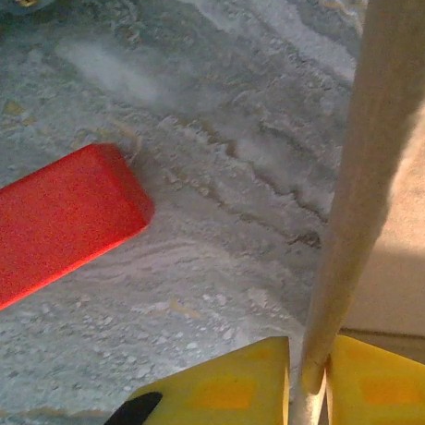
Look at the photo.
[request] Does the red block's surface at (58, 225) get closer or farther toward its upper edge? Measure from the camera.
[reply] Closer.
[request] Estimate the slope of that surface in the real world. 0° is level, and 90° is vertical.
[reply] 3 degrees.
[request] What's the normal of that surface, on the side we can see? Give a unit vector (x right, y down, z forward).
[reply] [0.10, 0.22, -0.97]
